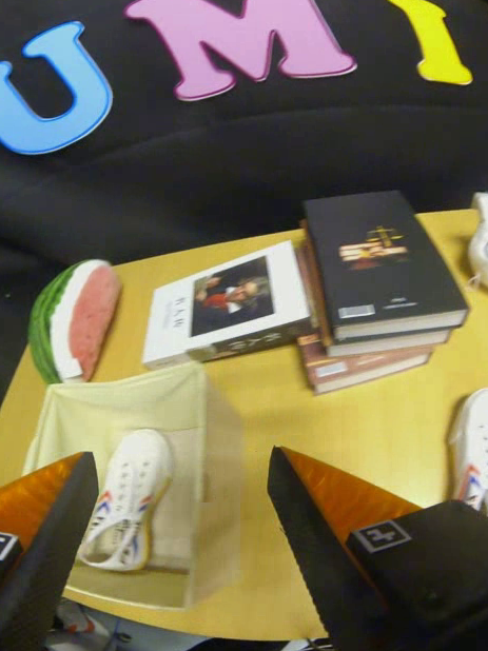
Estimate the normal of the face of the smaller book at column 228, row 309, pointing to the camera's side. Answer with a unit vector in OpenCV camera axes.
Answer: x=-0.41, y=-0.54, z=-0.73
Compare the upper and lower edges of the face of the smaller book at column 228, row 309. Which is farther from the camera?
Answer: The upper edge.
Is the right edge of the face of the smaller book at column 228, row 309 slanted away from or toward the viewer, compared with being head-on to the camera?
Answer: Toward the viewer.
